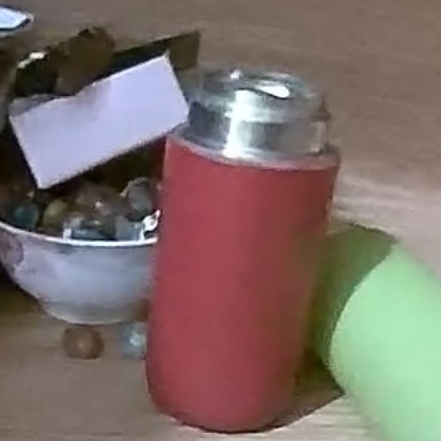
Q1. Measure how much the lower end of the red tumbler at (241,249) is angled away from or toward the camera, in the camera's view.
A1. 21° away from the camera

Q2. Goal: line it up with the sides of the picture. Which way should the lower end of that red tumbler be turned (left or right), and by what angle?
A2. turn it 7° right

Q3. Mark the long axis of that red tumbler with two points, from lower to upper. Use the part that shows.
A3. (220,431) and (264,69)

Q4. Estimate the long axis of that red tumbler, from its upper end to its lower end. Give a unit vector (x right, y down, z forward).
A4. (-0.10, 0.95, 0.31)

